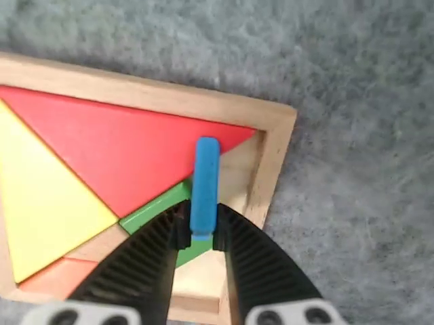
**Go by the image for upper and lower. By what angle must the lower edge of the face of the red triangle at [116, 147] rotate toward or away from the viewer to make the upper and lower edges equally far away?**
turn it 23° toward the viewer

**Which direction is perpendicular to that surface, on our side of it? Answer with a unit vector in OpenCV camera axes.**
[0.01, 0.42, -0.91]

